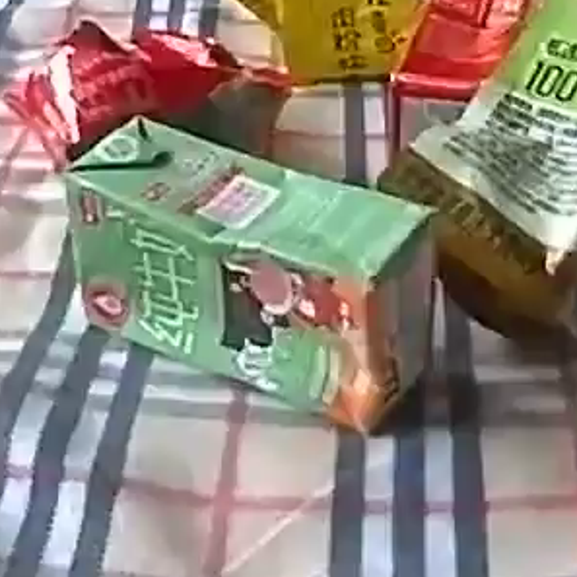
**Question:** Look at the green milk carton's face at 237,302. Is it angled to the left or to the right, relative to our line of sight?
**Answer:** Left.

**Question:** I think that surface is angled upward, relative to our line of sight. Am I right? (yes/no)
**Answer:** No.

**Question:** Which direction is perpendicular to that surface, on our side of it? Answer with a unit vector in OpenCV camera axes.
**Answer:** x=-0.51, y=0.55, z=-0.66

